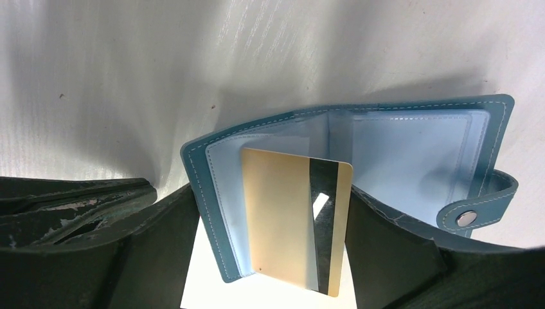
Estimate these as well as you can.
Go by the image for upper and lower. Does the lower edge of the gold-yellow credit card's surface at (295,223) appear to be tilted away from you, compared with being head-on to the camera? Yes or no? Yes
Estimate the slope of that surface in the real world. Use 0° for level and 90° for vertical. 23°
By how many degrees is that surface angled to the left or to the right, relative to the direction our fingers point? Left by 20°
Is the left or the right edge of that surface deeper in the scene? Left
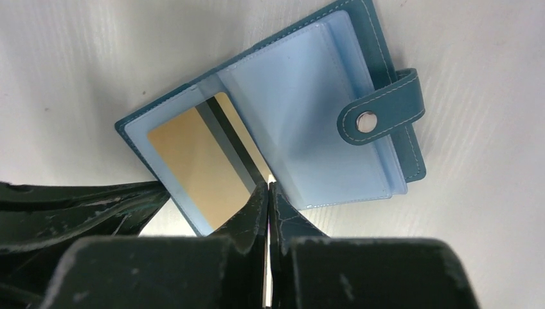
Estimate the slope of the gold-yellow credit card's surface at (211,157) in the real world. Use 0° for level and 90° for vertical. 5°
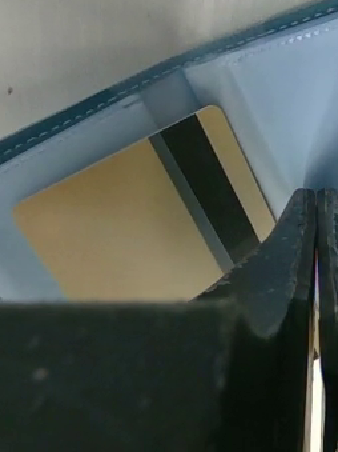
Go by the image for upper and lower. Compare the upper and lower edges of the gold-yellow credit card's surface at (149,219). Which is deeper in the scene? Lower
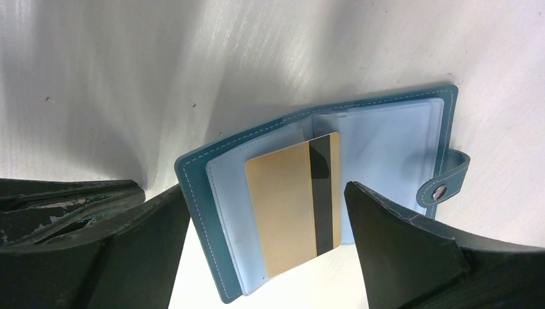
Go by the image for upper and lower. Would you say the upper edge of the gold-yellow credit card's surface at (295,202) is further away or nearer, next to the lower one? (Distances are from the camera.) Nearer
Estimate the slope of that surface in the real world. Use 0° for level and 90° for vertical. 17°
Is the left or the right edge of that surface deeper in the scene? Right
